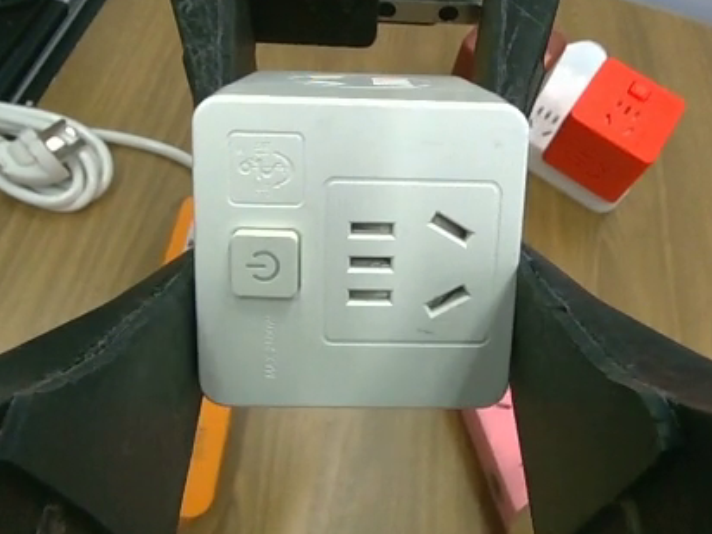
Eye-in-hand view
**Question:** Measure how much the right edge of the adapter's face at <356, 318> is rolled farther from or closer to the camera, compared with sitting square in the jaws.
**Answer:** farther by 3 degrees

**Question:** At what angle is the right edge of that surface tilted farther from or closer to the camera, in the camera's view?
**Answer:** 0 degrees

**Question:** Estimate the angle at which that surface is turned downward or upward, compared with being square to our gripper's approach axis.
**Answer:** up by 41 degrees

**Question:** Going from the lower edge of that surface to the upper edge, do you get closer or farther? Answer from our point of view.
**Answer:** closer

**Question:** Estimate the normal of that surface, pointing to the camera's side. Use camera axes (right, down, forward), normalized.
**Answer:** [0.00, 0.30, -0.95]

